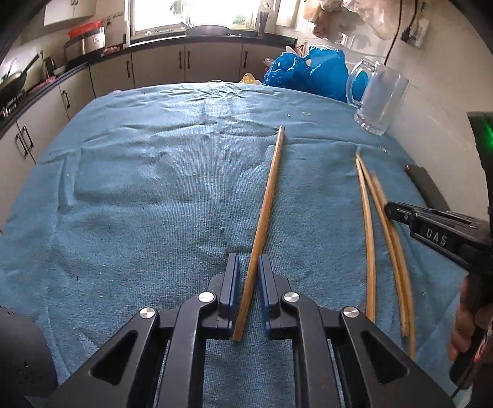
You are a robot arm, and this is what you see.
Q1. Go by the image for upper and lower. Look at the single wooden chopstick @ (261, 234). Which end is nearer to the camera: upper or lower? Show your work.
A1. Ends: upper (282, 126); lower (235, 341)
Axis, lower to upper (right, down, forward): [0.23, -0.76, 0.61]
Result: the lower end

